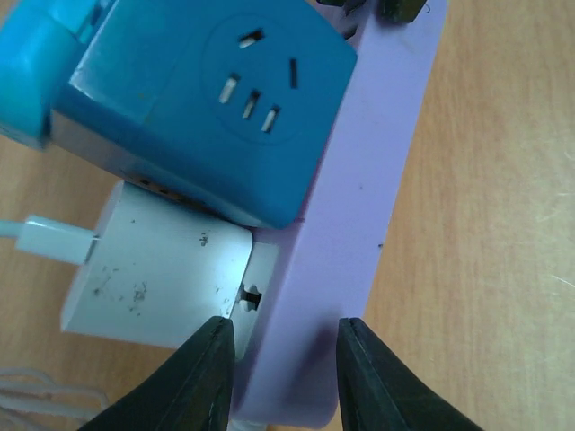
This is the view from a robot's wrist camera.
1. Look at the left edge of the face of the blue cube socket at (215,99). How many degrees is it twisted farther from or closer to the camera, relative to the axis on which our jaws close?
Closer by 32°
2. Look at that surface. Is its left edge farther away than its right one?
No
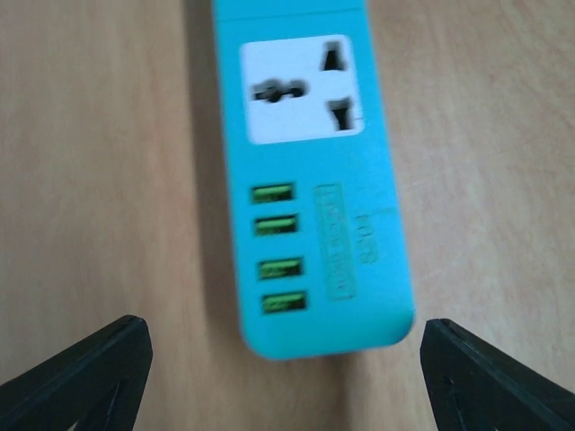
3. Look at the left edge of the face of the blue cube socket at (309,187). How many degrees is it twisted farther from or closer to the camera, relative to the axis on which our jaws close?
Closer by 1°
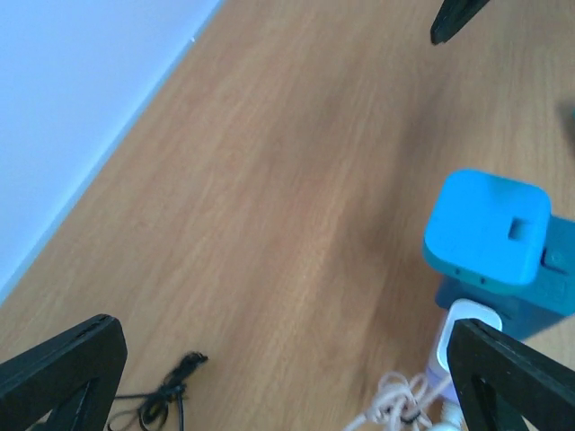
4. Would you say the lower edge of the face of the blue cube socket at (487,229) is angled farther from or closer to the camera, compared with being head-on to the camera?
Closer
